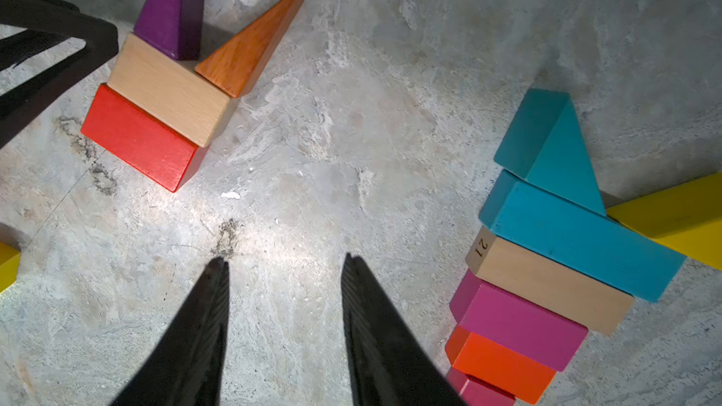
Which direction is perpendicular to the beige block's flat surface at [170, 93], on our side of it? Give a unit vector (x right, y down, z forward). (0.16, 0.37, -0.92)
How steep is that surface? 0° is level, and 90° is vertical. 2°
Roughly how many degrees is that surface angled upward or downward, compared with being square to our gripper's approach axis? 19° upward
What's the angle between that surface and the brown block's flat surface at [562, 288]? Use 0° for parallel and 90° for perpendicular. 2°
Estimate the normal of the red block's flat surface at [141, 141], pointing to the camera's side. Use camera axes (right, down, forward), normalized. (0.13, 0.38, -0.91)
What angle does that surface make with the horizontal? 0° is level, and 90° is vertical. 2°
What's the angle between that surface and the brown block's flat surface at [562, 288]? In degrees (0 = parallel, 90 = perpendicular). 1°
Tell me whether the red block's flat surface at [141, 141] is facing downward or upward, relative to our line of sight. downward
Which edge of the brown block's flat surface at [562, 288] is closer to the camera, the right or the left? the left edge
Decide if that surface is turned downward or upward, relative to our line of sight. downward
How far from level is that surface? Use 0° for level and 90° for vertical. 2°
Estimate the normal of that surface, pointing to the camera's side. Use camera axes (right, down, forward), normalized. (0.14, 0.40, -0.91)
